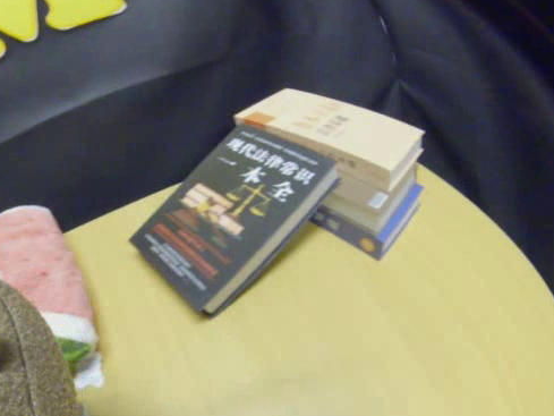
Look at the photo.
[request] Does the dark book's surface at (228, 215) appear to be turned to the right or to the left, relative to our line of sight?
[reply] Left
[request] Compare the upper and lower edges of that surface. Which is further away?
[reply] Upper
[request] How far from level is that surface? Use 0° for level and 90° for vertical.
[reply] 21 degrees
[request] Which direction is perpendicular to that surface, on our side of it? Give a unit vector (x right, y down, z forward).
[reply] [-0.23, -0.51, -0.83]
